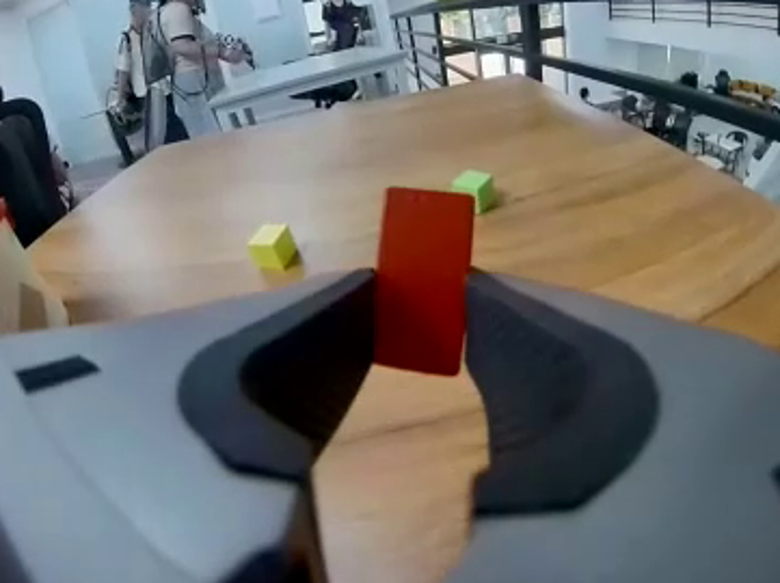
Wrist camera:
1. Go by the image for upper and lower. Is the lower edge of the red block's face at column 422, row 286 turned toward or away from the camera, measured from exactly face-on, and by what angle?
Away by 10°.
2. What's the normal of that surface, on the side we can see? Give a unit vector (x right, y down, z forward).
x=-0.17, y=0.19, z=-0.97
